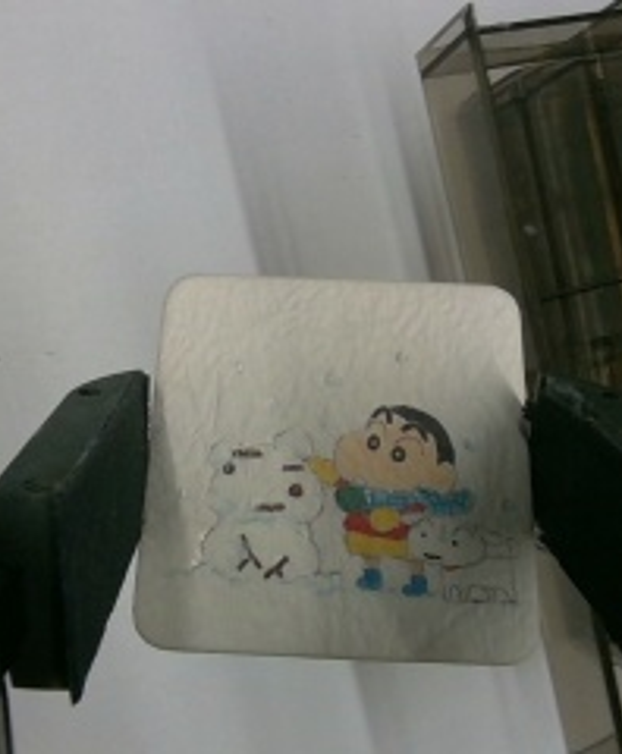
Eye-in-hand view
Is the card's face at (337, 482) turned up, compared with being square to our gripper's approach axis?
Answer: yes
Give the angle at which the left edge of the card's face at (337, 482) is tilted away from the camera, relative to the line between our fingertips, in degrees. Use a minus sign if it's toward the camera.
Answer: 2
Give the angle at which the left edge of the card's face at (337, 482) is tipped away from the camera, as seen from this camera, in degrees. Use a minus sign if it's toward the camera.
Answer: -3
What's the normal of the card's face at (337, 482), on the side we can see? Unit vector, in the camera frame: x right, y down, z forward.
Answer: (0.02, -0.22, -0.97)
